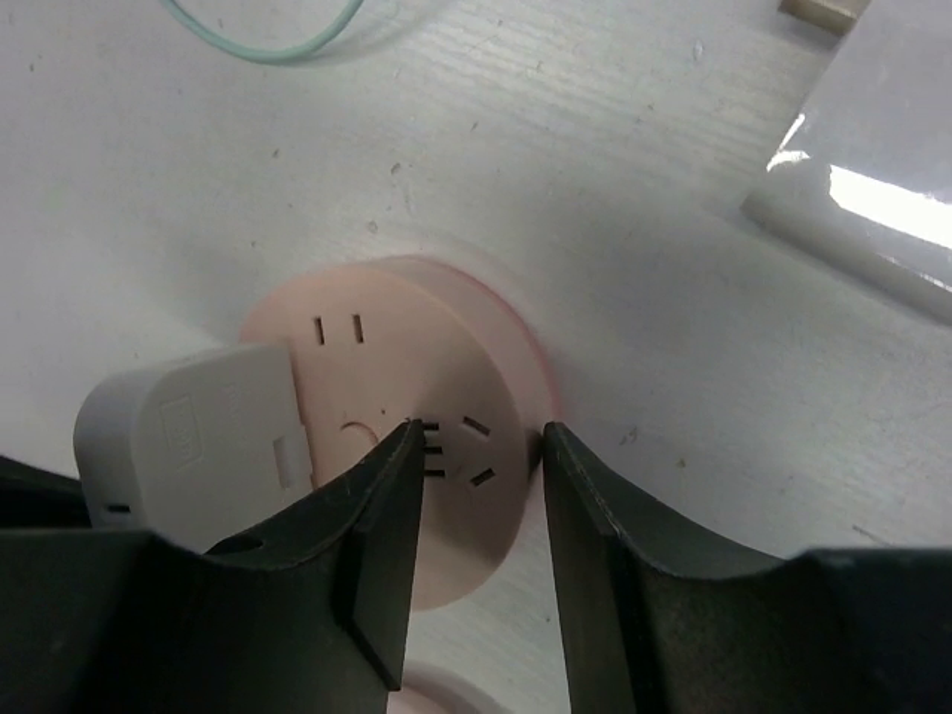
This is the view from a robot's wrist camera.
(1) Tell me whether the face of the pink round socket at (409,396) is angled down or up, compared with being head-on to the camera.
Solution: Down.
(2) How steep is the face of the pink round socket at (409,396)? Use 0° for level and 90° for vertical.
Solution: 0°.
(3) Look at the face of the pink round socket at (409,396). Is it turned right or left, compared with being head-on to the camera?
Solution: Left.
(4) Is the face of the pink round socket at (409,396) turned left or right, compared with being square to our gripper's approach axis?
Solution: Left.
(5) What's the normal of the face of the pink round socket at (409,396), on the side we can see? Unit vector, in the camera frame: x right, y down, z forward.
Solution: [-0.40, 0.21, -0.89]
